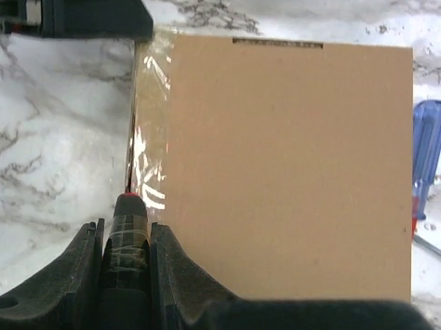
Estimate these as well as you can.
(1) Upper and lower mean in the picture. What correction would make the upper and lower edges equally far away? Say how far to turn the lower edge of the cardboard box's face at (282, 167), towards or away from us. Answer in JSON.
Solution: {"turn": "away", "degrees": 7}
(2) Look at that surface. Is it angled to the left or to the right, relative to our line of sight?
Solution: Right.
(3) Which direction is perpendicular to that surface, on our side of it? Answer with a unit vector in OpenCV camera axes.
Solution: x=0.21, y=-0.12, z=-0.97
